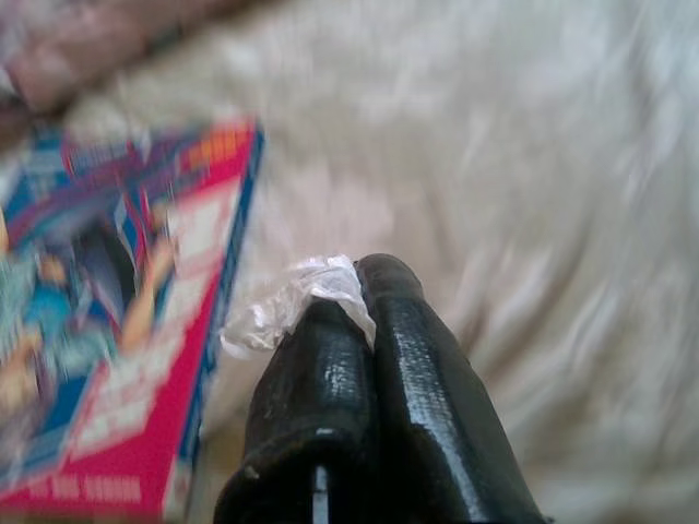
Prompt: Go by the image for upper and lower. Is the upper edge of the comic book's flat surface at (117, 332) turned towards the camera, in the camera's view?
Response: no

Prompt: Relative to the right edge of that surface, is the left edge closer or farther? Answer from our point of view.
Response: farther

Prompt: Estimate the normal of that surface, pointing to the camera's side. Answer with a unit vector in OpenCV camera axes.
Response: x=-0.16, y=-0.51, z=-0.85

